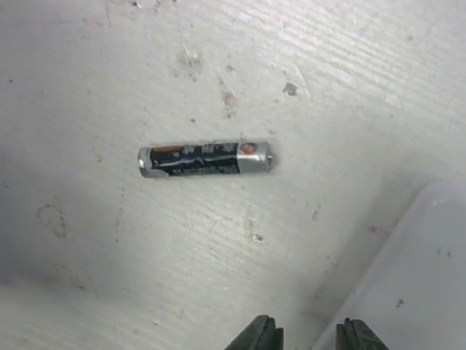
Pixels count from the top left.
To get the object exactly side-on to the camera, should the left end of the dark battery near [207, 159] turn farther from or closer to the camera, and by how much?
turn it 13° closer to the camera

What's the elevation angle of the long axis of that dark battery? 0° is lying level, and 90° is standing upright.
3°

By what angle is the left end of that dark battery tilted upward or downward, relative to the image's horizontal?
3° downward

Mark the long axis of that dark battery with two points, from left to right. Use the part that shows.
[138, 163] and [272, 156]

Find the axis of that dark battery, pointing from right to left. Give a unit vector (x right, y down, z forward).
[-0.98, 0.06, 0.17]

